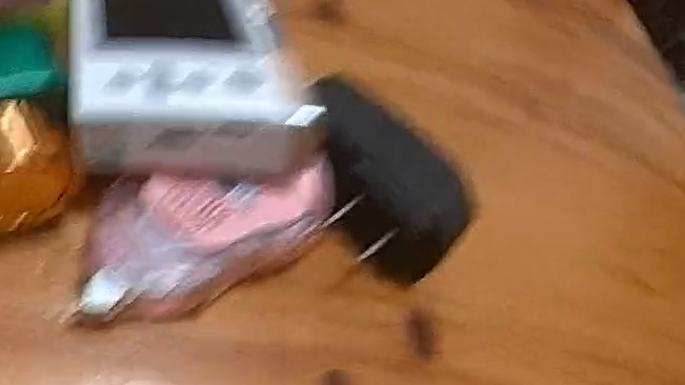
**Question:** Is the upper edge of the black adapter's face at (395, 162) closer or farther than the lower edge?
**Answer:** Farther

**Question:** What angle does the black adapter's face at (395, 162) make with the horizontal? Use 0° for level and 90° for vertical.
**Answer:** 3°

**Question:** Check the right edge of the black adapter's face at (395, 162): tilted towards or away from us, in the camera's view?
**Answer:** Away

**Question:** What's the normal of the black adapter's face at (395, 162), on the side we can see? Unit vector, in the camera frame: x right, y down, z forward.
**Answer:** (0.38, -0.57, -0.73)

